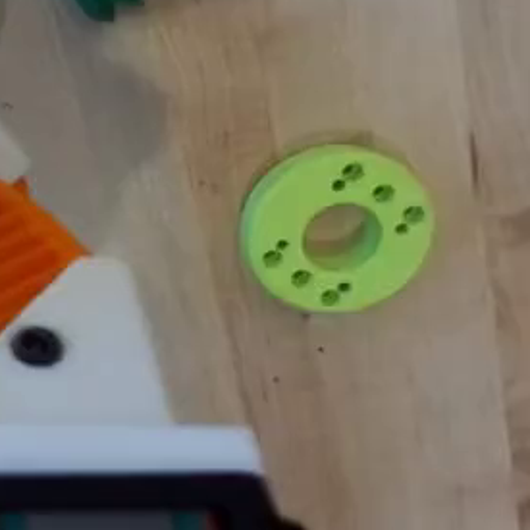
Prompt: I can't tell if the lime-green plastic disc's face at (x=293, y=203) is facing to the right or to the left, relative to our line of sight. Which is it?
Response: right

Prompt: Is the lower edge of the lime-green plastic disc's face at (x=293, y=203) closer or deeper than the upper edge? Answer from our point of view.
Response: deeper

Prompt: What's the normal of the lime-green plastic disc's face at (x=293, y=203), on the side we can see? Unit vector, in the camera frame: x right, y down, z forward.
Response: [0.30, 0.39, -0.87]

